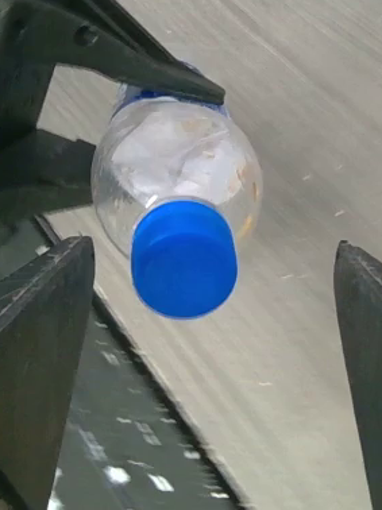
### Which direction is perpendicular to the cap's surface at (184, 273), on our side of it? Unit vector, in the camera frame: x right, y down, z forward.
x=-0.07, y=0.36, z=-0.93

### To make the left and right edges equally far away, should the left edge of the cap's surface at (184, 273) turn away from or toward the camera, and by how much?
turn it 5° toward the camera

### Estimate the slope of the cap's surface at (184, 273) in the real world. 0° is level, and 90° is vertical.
35°

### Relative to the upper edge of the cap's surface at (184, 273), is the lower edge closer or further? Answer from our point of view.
further

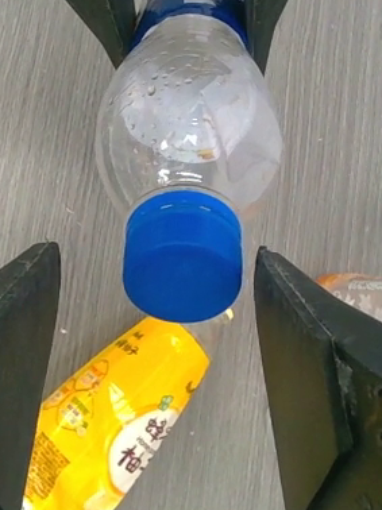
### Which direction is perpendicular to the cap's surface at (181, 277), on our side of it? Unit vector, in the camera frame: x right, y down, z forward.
x=0.06, y=0.58, z=-0.81

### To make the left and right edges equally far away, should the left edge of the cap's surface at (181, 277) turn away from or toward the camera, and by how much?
turn it 4° away from the camera

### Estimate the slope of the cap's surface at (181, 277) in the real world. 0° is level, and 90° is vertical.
38°

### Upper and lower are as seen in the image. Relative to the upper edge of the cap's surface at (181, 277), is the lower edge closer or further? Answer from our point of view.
further

